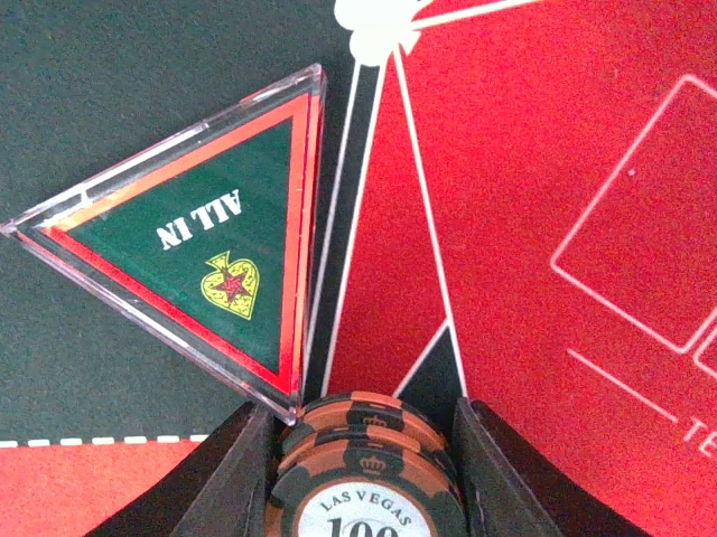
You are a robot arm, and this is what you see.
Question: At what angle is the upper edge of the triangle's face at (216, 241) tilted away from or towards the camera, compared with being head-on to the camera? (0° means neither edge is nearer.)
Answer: 3° towards.

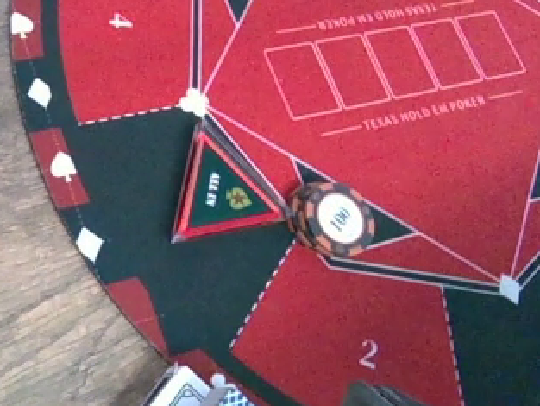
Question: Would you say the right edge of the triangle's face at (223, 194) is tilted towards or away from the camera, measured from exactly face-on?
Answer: Away.

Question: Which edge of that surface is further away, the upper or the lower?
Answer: Upper.

